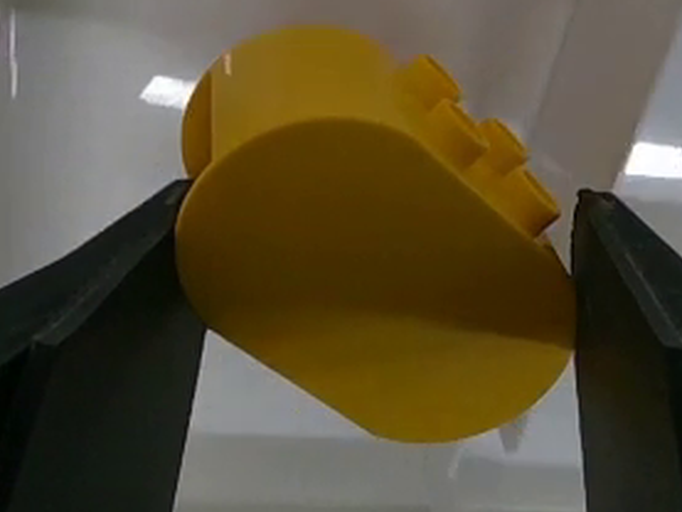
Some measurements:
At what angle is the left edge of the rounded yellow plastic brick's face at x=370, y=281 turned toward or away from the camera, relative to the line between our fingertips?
toward the camera by 4 degrees
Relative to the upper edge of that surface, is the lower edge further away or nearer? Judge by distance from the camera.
further away
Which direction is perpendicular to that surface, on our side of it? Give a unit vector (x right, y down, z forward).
[-0.01, 0.56, -0.83]
